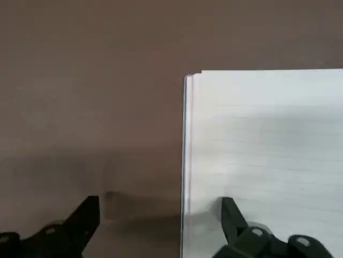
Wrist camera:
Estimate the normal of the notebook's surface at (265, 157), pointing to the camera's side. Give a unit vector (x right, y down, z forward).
(-0.12, 0.03, -0.99)
